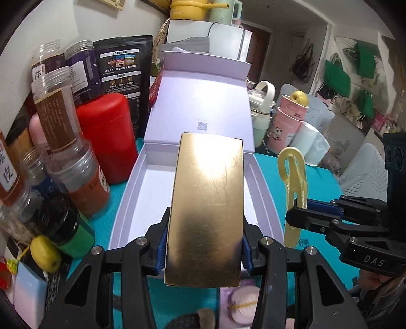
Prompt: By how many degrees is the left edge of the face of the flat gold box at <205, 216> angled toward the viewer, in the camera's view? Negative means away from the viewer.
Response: 7

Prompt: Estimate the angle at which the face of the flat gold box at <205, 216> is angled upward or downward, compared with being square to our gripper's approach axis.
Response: 37° up

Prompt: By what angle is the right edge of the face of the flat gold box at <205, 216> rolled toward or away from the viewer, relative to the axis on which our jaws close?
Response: 5° away

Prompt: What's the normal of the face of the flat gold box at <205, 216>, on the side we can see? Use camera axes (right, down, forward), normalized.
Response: [0.11, -0.40, -0.91]

